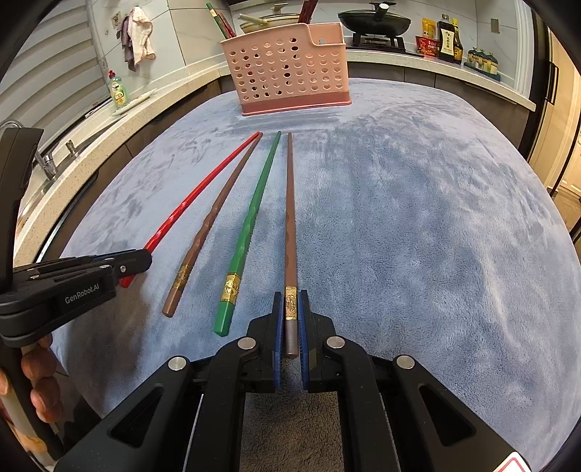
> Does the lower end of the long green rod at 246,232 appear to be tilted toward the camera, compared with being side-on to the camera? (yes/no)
Yes
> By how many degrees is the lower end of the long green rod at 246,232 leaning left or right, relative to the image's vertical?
Left by 16 degrees
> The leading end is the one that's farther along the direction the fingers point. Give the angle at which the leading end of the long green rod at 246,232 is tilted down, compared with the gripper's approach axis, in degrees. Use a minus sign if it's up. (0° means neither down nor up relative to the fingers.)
-38
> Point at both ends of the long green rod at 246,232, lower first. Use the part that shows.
219,335 and 280,131
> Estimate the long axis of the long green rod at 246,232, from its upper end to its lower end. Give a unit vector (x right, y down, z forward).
[-0.11, 0.77, -0.63]
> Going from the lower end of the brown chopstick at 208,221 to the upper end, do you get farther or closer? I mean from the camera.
Farther
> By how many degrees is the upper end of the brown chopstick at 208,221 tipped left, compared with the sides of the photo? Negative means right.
-28
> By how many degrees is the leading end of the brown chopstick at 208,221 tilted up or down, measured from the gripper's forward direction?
Up by 39 degrees
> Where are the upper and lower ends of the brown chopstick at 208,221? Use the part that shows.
262,132 and 166,316
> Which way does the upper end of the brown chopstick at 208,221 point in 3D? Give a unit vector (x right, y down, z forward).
[0.18, -0.77, 0.61]
